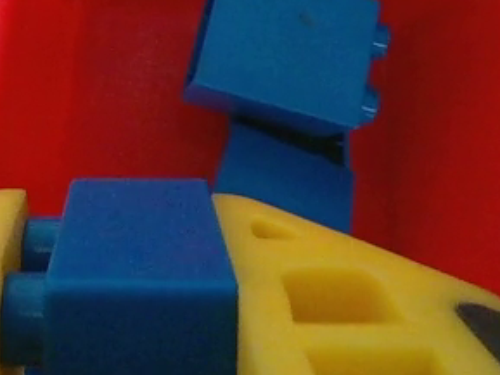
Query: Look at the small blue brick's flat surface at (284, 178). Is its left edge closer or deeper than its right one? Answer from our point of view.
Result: Closer
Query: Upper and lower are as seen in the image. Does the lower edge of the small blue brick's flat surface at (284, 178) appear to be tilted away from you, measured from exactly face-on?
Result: No
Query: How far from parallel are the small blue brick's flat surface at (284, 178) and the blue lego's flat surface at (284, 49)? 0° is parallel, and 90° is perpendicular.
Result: 30 degrees
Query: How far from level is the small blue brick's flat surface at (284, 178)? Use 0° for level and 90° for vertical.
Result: 30 degrees
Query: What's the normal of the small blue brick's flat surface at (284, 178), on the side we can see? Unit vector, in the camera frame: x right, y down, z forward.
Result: (0.30, -0.48, -0.83)
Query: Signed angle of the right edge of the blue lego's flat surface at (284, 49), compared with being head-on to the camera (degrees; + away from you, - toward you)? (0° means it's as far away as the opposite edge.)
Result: 12
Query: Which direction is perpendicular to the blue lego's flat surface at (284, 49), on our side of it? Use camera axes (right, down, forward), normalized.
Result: (0.16, 0.00, -0.99)
